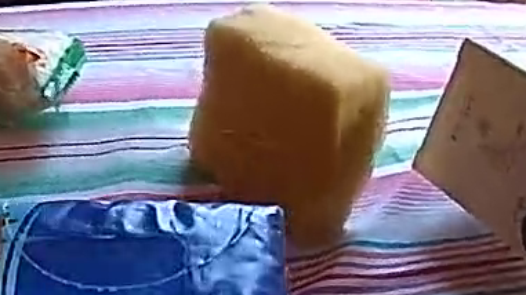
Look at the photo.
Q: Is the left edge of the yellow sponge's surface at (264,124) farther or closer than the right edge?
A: farther
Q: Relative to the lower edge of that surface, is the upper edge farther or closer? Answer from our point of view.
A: closer
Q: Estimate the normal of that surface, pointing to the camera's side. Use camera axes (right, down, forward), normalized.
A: (-0.60, 0.14, -0.79)
